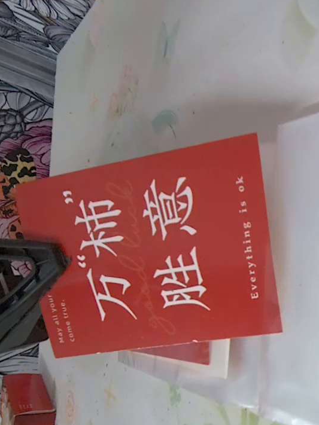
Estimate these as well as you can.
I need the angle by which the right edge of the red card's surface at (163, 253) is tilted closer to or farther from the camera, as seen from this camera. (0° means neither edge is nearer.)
closer by 32°
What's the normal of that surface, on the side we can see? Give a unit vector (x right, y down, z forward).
[-0.53, 0.00, -0.85]
